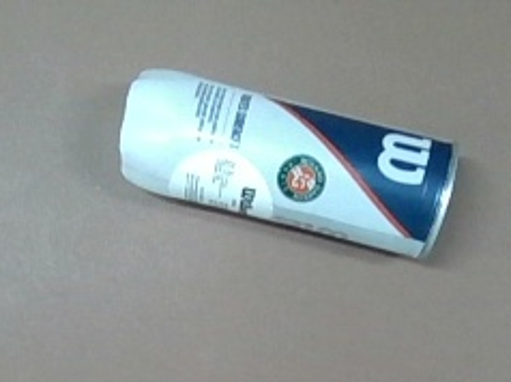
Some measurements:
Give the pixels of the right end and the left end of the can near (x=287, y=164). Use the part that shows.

(x=446, y=209) and (x=122, y=120)

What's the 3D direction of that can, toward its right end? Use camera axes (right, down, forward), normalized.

x=0.97, y=0.24, z=-0.07

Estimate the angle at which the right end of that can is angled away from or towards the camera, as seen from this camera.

2 degrees towards

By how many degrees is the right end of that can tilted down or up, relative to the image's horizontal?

15 degrees down

